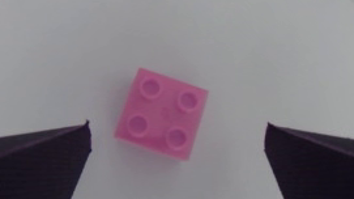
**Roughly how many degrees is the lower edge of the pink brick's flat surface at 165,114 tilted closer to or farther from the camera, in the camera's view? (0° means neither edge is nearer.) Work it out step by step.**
Normal (right, down, forward): x=0.13, y=-0.19, z=-0.97
Result: closer to the camera by 8 deg

